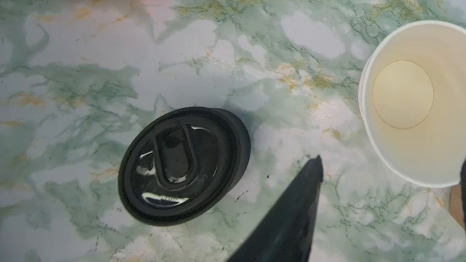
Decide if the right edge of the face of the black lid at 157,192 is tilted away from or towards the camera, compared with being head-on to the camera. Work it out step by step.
Normal (right, down, forward): [-0.20, 0.04, -0.98]
Result: Towards the camera.
